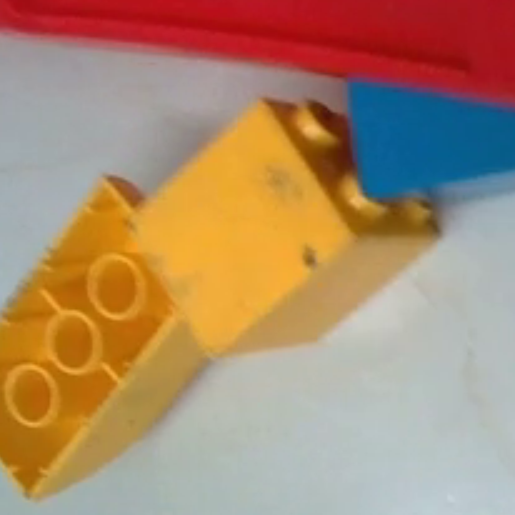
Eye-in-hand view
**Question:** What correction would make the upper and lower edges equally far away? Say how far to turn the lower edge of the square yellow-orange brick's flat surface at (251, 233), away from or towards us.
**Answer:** 0°

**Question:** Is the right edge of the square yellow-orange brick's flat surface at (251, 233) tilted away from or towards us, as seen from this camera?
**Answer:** towards us

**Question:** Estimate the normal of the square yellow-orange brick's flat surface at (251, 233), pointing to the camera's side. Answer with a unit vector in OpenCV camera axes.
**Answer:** [-0.61, 0.03, -0.79]

